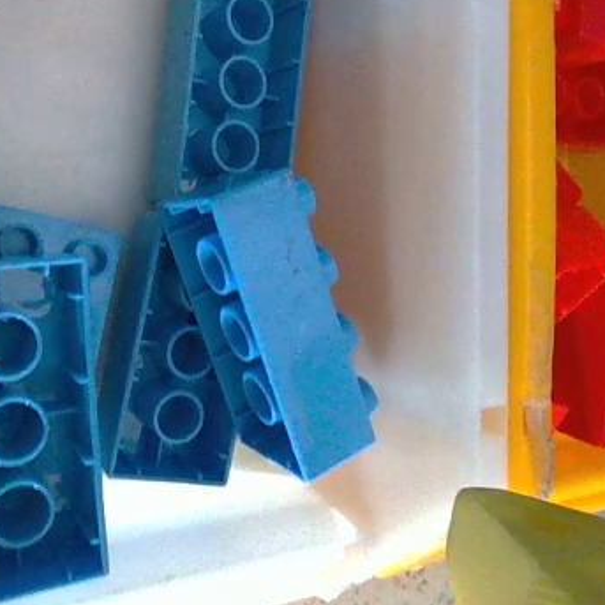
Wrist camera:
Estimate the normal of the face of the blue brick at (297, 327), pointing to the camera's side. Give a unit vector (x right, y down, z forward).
[0.49, 0.07, -0.87]
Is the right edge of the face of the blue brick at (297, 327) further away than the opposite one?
yes
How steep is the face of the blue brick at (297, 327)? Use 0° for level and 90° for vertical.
2 degrees
